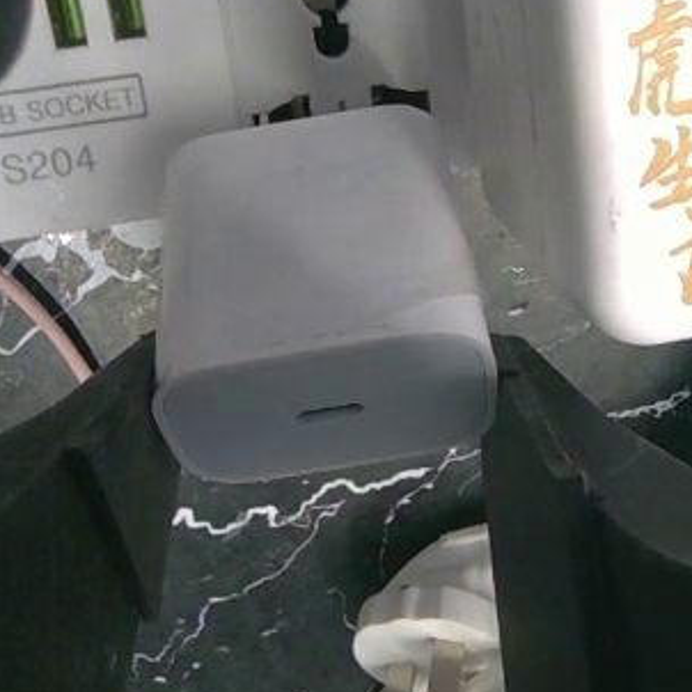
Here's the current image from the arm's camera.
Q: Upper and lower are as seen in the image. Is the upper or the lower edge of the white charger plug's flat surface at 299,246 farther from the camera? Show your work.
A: Normal (right, down, forward): x=-0.12, y=-0.61, z=-0.79
Result: Upper
